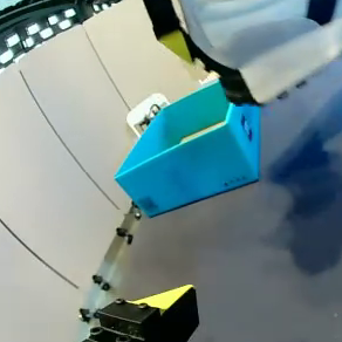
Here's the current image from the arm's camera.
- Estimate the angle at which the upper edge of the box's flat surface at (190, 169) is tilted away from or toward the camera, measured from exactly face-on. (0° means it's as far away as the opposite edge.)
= 39 deg toward the camera.
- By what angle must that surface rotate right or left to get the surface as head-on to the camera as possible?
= Turn it 14 deg right.
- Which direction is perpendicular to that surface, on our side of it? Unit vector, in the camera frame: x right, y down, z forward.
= (-0.25, 0.62, -0.74)
